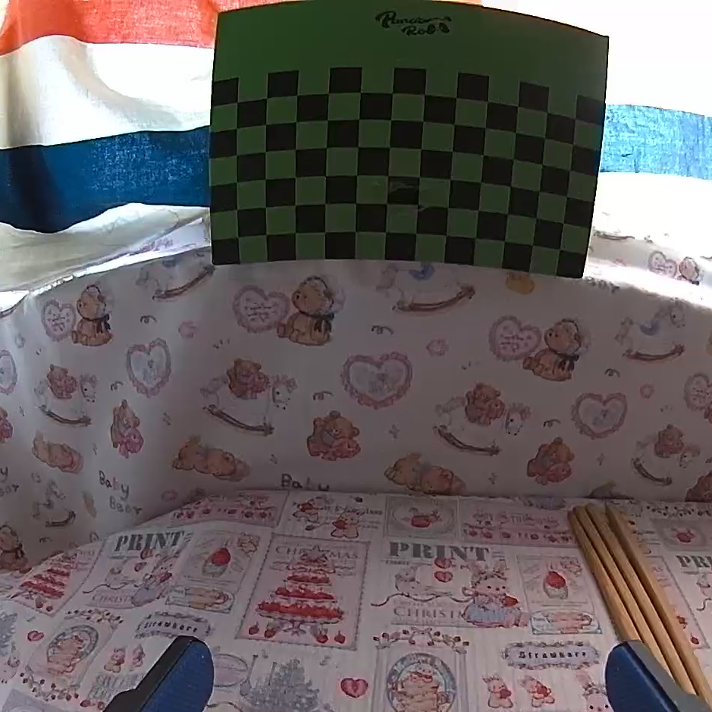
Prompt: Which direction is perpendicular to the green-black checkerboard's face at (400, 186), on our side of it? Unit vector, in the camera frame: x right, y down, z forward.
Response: [-0.06, 0.36, -0.93]

